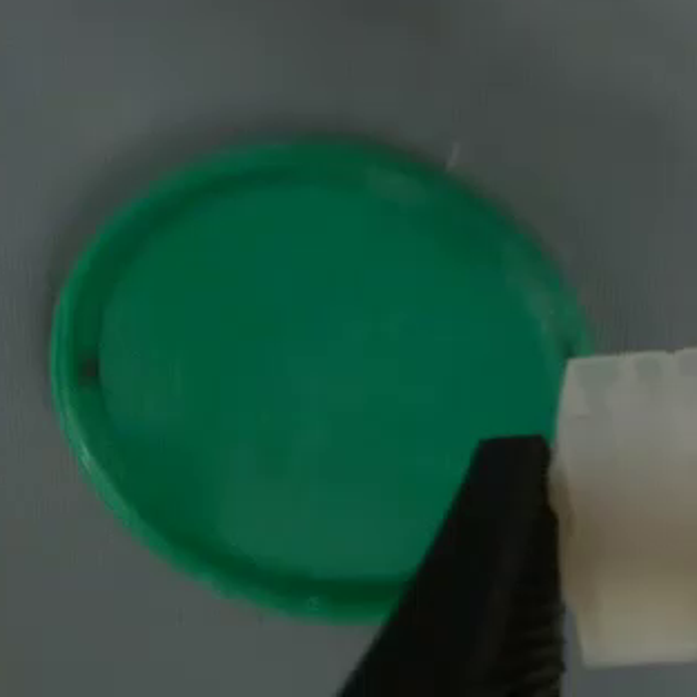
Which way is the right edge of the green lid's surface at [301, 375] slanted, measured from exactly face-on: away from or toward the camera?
toward
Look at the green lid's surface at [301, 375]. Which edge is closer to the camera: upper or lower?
upper
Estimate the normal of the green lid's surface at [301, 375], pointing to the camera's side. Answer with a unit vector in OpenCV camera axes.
(-0.24, 0.50, -0.84)
